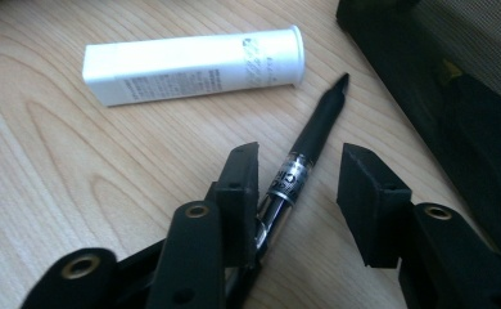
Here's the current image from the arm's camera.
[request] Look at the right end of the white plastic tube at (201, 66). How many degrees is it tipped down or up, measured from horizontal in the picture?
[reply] 6 degrees up
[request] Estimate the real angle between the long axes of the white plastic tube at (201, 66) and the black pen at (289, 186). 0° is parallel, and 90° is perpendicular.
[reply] 55 degrees
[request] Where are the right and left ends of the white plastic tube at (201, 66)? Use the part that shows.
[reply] (304, 56) and (83, 77)
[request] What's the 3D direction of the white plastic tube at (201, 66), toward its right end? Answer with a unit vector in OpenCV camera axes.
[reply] x=0.99, y=-0.13, z=0.02
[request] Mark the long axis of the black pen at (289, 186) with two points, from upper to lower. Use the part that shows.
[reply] (344, 72) and (229, 307)
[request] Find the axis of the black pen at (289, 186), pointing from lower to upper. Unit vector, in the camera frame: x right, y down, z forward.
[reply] x=0.47, y=-0.81, z=0.35
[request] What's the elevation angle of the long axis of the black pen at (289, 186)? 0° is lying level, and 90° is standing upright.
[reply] 4 degrees
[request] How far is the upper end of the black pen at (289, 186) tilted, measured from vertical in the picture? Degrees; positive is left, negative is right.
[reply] -26
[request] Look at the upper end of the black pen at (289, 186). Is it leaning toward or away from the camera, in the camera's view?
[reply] away
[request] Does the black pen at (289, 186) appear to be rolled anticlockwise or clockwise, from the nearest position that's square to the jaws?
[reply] clockwise
